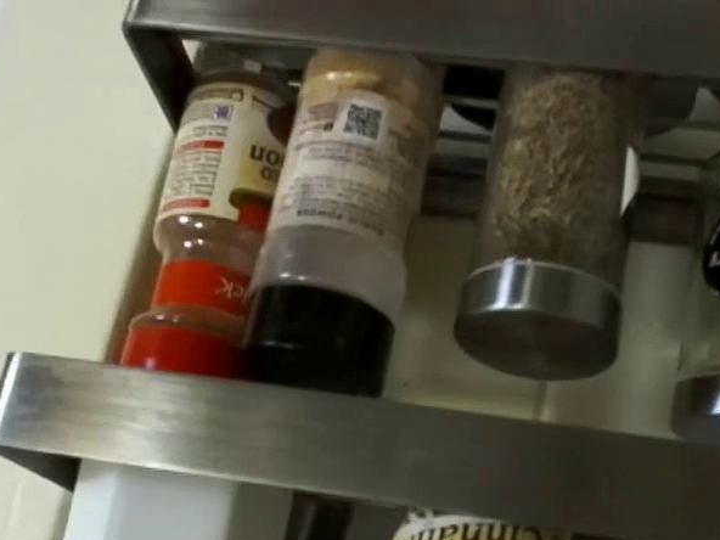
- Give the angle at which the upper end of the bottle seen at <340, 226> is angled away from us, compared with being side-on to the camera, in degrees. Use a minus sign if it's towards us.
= 27
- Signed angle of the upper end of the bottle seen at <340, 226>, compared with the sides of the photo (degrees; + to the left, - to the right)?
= -12
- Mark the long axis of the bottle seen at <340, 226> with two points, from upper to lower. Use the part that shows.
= <378, 47> and <305, 391>
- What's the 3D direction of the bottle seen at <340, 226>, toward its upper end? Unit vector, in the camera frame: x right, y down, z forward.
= [0.19, -0.90, 0.40]
